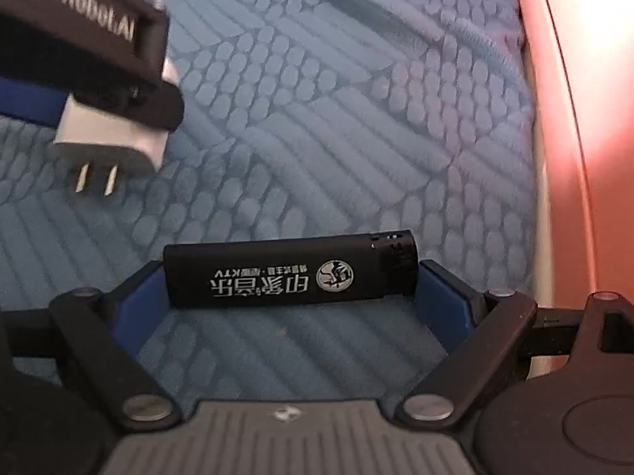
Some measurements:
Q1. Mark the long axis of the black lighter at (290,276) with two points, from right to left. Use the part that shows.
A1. (419,263) and (161,282)

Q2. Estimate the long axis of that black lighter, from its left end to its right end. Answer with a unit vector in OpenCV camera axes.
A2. (1.00, -0.08, 0.06)

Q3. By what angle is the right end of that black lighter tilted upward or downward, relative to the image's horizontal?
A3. Up by 4 deg.

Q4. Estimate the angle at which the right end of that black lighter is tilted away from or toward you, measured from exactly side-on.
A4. 0 deg.

